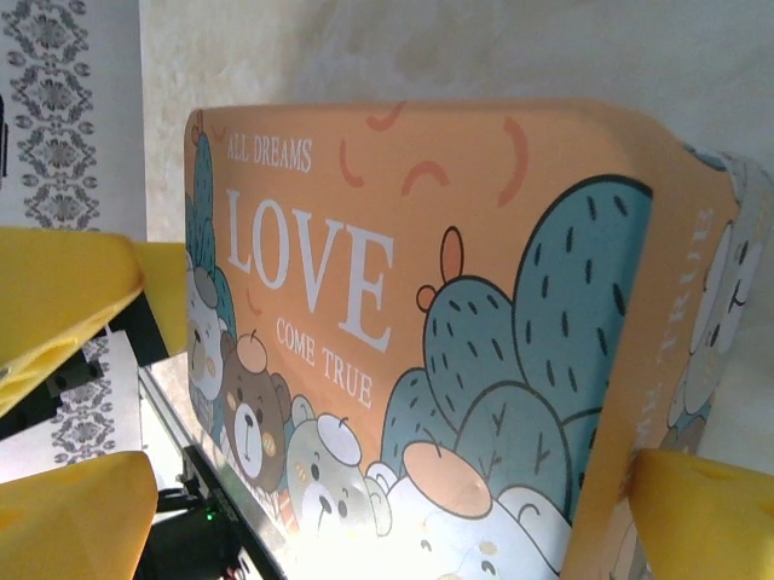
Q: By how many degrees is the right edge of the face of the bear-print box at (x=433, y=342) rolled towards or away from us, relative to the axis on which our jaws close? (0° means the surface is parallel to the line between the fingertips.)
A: 49° towards.
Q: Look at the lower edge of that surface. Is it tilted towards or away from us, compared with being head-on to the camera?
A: Away.
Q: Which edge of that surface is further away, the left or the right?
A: Left.
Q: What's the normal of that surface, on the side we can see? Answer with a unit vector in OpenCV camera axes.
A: [-0.76, 0.10, -0.64]
